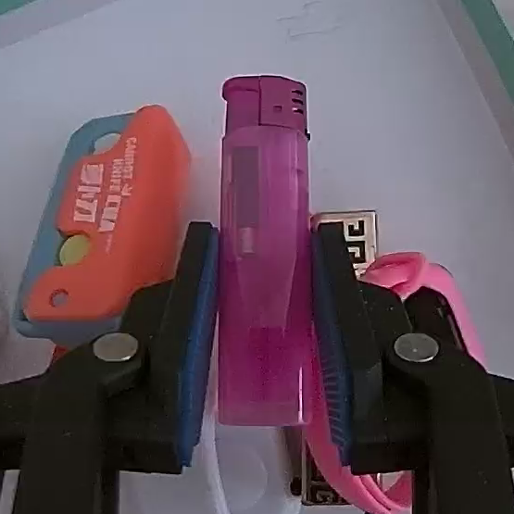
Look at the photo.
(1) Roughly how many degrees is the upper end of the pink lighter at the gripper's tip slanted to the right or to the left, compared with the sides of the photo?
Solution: To the left by 1 degree.
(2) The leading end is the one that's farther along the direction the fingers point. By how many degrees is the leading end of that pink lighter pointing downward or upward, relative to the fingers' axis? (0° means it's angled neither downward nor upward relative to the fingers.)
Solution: Upward by 49 degrees.
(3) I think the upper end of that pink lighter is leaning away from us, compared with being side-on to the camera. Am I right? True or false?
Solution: True.
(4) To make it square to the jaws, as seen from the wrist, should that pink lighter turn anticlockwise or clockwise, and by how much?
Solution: Turn it clockwise by 2 degrees.
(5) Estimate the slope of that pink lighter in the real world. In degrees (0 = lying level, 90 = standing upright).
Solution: 1 degree.
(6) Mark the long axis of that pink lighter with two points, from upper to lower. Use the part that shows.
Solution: column 260, row 75 and column 269, row 428
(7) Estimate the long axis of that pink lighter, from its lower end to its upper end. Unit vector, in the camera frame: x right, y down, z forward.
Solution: x=-0.02, y=-0.99, z=0.17
